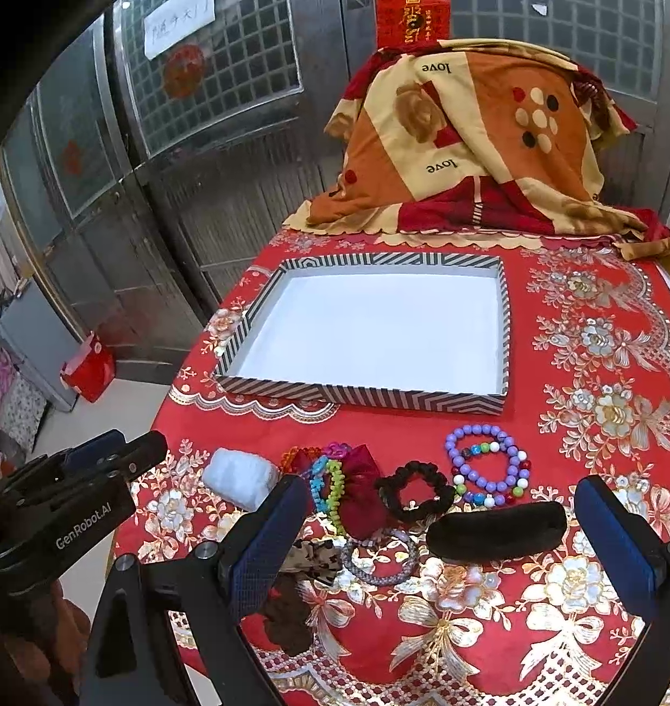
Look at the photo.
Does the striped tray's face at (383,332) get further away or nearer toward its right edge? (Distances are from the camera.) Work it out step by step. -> Normal (right, down, forward): [-0.28, -0.65, -0.71]
Result: nearer
